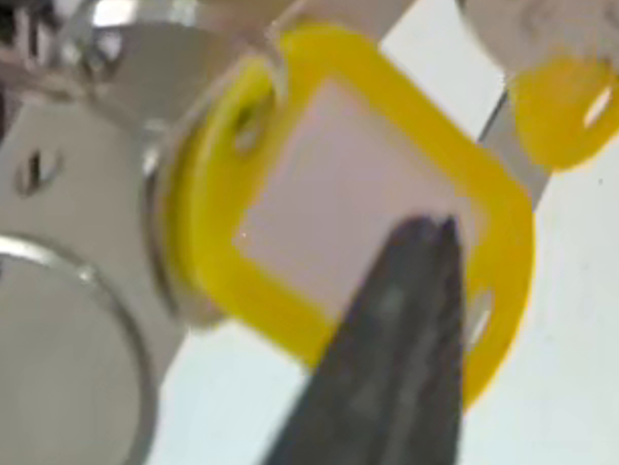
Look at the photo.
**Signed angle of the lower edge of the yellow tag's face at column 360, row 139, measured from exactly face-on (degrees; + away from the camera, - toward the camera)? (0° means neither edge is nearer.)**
18

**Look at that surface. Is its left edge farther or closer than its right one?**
Closer.

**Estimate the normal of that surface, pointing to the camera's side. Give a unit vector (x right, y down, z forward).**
(0.47, 0.31, -0.83)

